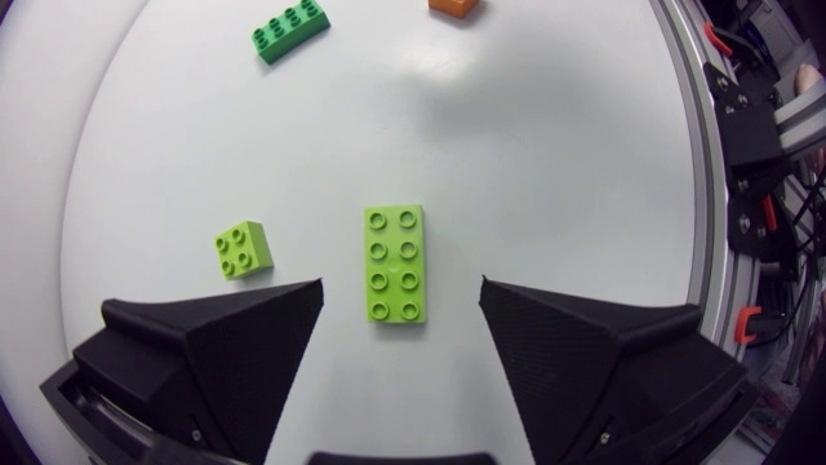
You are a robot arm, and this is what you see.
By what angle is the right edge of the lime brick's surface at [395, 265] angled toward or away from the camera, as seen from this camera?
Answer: Toward by 7 degrees
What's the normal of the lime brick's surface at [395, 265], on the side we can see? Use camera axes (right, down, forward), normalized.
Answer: [-0.06, -0.09, -0.99]
